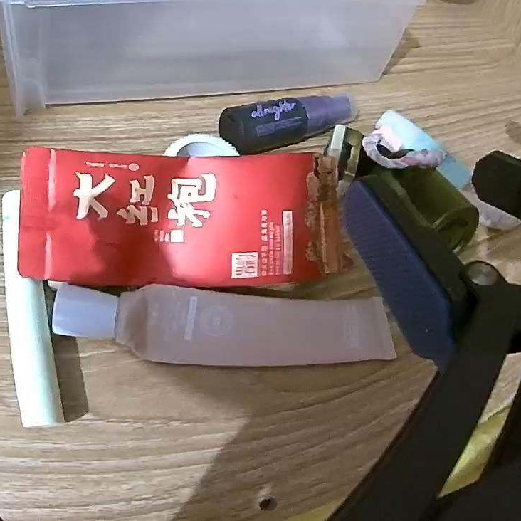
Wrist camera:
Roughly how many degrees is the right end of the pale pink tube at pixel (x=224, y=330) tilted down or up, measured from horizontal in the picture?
5° down
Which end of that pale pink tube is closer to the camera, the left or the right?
left
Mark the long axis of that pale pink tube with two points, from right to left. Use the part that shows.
(x=397, y=331) and (x=54, y=302)
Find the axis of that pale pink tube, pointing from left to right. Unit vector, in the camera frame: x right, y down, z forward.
(0.93, 0.12, 0.34)
